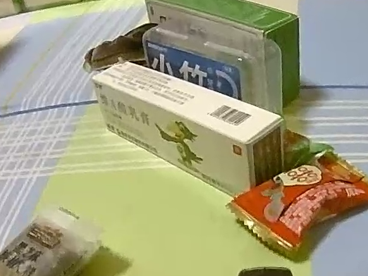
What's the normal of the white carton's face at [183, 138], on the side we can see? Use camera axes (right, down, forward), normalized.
[-0.72, 0.47, -0.51]
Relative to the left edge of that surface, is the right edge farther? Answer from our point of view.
No
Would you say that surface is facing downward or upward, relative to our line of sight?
Down
